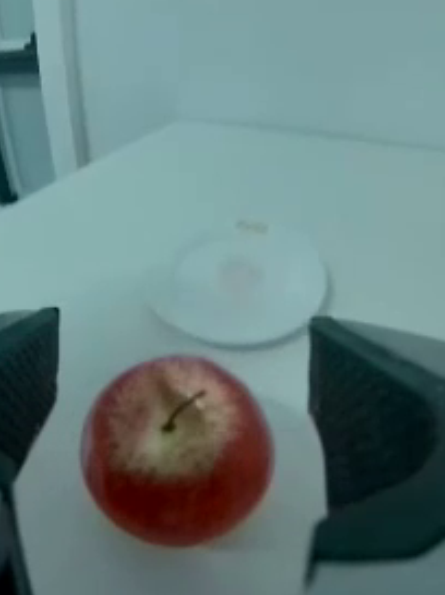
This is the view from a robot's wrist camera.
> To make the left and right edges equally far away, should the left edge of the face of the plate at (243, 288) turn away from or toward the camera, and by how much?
Turn it 3 deg away from the camera
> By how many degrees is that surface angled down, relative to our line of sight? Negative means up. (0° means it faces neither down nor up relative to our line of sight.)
-44
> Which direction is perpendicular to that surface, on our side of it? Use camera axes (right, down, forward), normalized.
(0.01, -0.67, -0.74)
